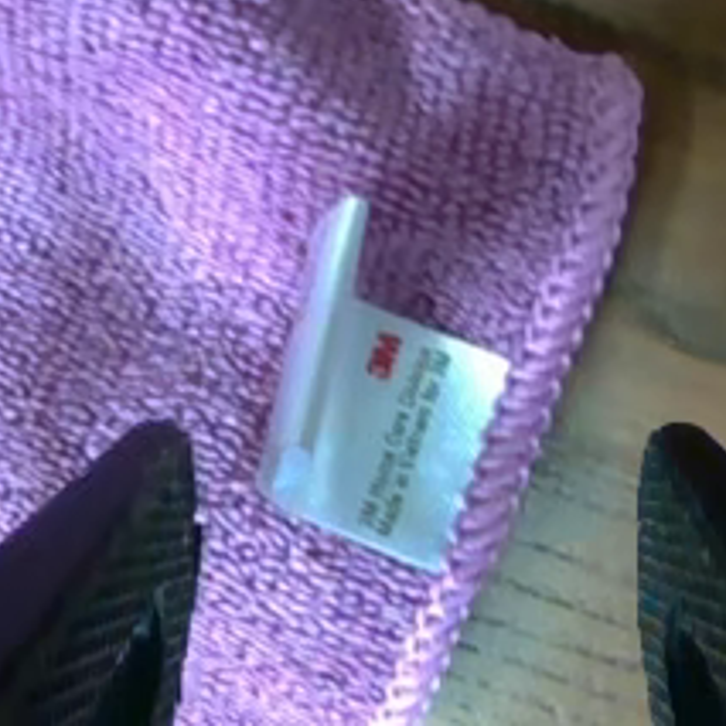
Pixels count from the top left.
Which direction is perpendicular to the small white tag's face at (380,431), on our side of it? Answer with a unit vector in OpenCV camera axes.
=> x=-0.22, y=0.44, z=-0.87
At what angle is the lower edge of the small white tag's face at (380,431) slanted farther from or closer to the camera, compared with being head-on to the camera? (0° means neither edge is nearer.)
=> Farther from the camera by 30 degrees.
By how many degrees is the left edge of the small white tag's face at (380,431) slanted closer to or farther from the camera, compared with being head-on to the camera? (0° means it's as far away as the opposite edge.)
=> Farther from the camera by 13 degrees.
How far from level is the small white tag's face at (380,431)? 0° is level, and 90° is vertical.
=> 4 degrees.
